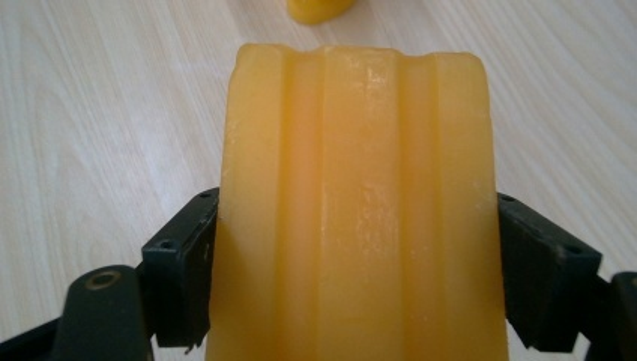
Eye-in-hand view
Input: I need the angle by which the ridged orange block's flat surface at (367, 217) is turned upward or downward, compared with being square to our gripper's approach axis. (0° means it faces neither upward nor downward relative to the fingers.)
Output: 29° upward
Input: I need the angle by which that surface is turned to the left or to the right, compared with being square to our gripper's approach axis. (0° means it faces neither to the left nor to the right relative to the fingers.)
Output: 1° to the left
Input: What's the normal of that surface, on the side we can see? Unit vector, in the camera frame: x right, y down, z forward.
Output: [0.00, -0.19, -0.98]
